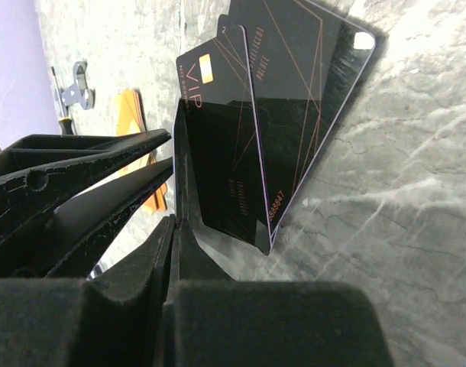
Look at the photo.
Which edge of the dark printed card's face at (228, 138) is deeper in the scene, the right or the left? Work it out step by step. Normal (right, down, forward): (-0.78, 0.23, -0.58)
Result: Left
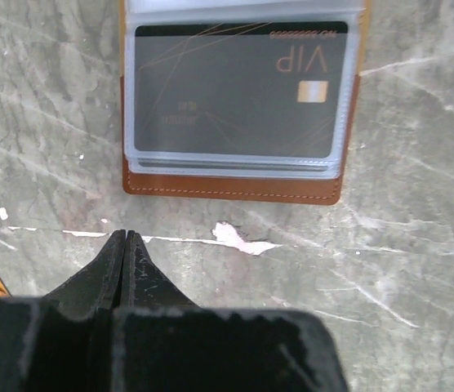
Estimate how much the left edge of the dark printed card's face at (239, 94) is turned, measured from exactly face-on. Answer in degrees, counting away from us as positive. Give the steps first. Normal (right, down, forward): (0.04, 0.27, -0.96)
Result: -4
